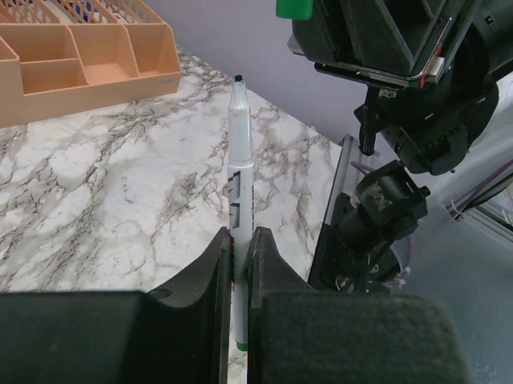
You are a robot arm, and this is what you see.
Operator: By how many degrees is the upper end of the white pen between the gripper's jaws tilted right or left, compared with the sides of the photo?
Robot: 0°.
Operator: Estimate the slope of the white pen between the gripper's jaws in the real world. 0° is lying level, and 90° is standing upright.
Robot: 53°.
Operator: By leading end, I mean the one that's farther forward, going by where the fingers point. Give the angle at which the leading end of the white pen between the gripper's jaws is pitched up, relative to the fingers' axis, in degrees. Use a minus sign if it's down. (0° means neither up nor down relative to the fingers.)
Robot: 58
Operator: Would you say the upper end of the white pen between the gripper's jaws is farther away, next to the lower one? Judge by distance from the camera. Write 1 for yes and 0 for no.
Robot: 0
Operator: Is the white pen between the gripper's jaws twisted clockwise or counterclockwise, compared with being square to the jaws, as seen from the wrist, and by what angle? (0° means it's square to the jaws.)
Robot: 2° clockwise.
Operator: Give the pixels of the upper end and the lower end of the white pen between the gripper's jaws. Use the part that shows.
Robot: 241,75 and 240,350
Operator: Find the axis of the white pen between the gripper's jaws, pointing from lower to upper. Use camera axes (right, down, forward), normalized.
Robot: (0.02, -0.95, -0.30)
